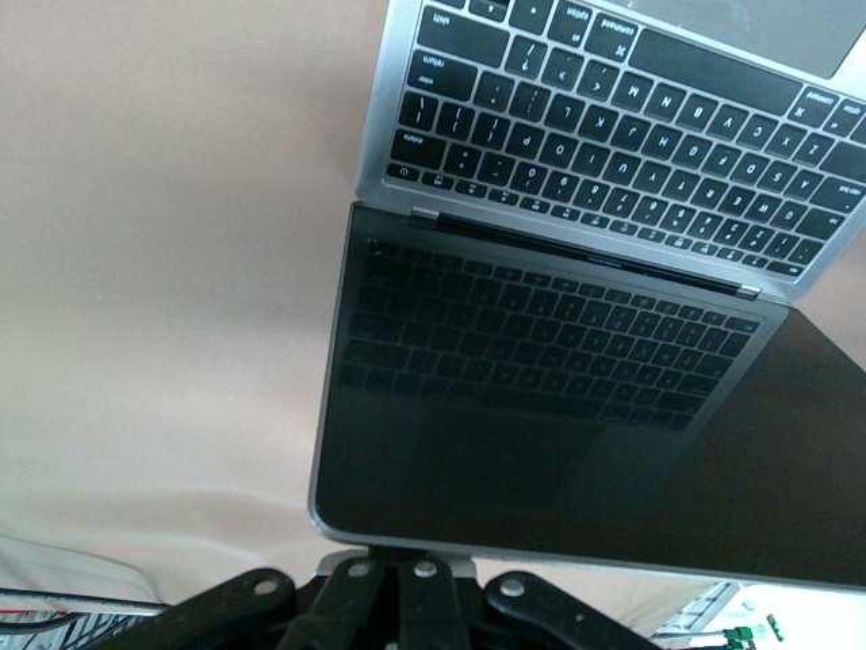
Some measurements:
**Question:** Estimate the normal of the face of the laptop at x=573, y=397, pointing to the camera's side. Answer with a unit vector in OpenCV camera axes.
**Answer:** x=0.26, y=-0.78, z=-0.57

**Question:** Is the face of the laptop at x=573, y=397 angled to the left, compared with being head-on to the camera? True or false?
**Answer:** False.

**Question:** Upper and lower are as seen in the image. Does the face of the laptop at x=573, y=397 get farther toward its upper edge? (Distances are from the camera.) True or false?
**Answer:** True.

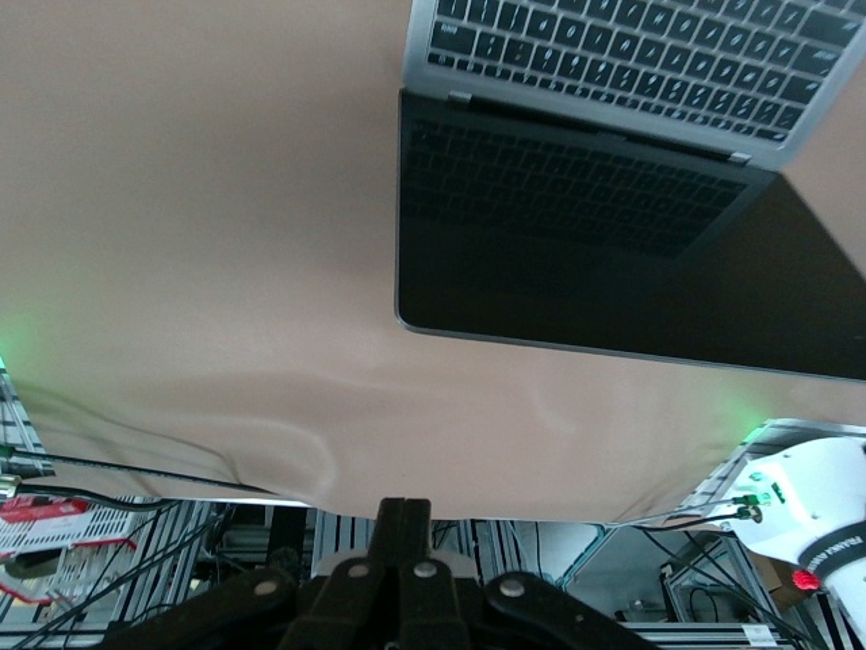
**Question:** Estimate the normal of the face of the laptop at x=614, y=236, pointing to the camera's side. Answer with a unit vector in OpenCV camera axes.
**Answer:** x=0.22, y=-0.65, z=-0.73

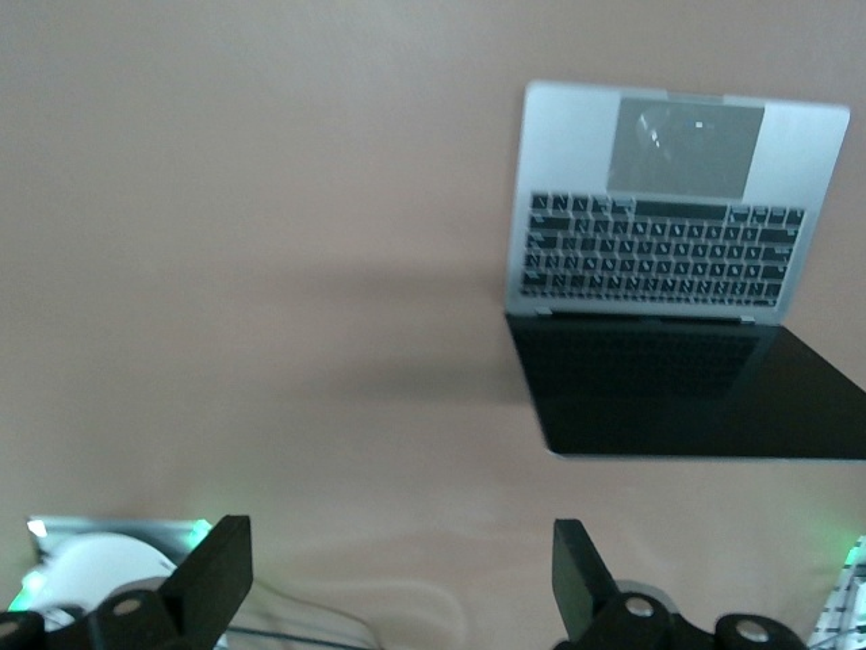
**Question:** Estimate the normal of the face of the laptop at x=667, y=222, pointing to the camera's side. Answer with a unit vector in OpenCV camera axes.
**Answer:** x=0.06, y=0.36, z=-0.93

